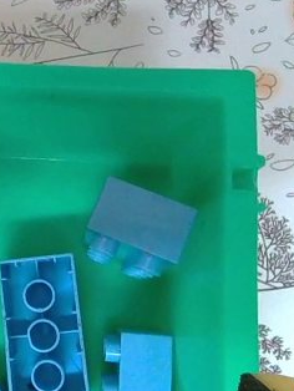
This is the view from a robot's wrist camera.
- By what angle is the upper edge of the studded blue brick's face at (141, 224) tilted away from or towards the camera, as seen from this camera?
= 8° away
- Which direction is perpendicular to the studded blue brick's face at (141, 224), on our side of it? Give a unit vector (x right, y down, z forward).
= x=0.12, y=-0.20, z=-0.97
